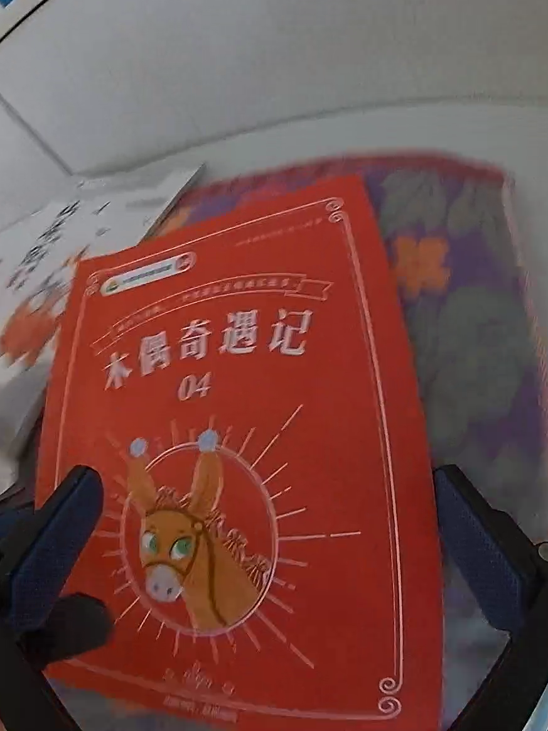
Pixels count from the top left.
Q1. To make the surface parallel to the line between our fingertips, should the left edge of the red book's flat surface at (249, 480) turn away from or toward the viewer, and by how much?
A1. turn it toward the viewer by 22°

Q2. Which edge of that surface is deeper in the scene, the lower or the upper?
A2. upper

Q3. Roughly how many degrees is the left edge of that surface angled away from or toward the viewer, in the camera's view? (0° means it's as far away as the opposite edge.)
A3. away by 23°

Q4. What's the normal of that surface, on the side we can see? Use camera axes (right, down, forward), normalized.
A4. x=-0.34, y=-0.40, z=-0.85

